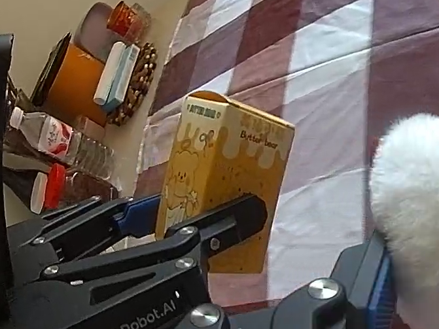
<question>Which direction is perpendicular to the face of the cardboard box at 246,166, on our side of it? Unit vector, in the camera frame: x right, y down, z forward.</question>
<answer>x=0.41, y=0.22, z=-0.88</answer>
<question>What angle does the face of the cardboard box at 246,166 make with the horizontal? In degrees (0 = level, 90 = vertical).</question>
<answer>82 degrees.</answer>
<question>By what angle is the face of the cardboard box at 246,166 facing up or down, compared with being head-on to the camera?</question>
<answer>15 degrees down.</answer>
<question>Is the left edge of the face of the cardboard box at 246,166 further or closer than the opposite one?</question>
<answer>Closer.</answer>
